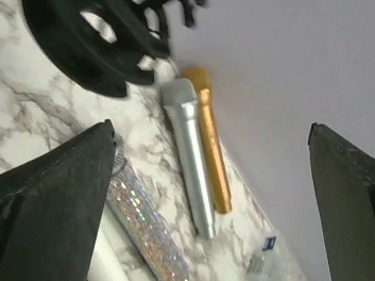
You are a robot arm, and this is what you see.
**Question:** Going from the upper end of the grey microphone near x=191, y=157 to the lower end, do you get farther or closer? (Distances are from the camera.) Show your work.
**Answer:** Ends: lower x=208, y=239; upper x=175, y=79
Axis, upper to lower (right, down, forward): [0.20, 0.93, 0.29]
Result: farther

